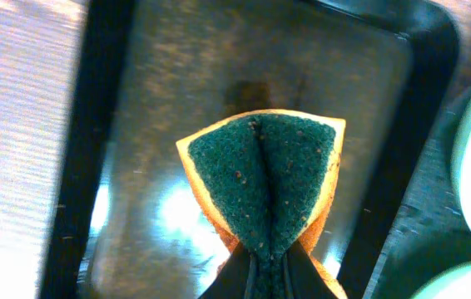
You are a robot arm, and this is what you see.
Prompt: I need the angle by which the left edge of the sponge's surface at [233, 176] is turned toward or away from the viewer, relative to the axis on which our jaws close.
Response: away from the viewer by 3 deg

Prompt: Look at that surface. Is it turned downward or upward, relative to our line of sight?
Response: upward

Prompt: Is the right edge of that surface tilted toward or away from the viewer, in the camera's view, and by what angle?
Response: toward the viewer by 10 deg

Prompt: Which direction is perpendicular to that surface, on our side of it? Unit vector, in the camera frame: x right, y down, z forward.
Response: [-0.15, -0.44, -0.89]

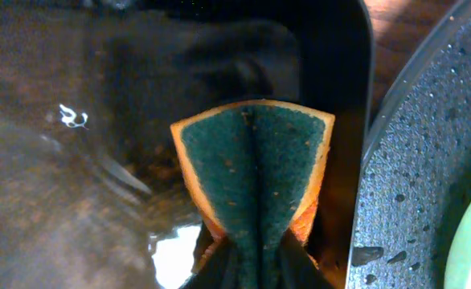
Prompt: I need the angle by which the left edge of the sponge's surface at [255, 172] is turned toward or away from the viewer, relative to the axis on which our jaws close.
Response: away from the viewer by 1 deg

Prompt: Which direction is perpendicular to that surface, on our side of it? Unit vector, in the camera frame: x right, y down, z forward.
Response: [-0.11, -0.08, -0.99]

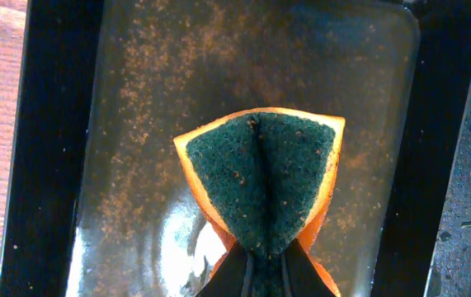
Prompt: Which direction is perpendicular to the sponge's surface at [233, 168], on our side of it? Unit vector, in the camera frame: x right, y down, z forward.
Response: [-0.13, -0.31, -0.94]

